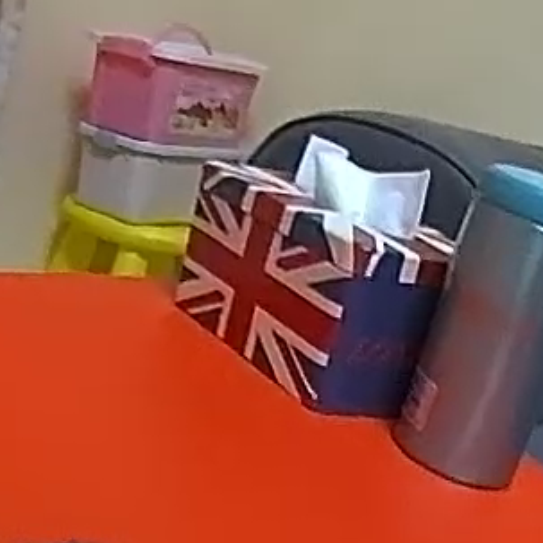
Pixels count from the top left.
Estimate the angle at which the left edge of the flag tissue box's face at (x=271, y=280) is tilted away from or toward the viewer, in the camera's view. Away from the viewer by 55 degrees
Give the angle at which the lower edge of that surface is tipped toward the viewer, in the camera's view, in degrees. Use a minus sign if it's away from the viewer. 6
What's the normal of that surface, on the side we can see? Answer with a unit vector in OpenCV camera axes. [-0.82, -0.07, -0.57]
